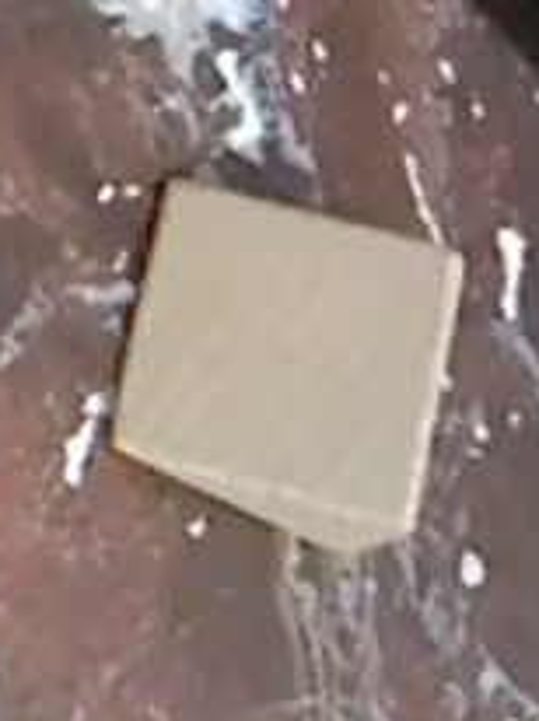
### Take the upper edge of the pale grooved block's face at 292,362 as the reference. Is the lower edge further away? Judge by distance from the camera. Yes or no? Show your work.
Normal (right, down, forward): [0.15, -0.14, -0.98]
Result: No

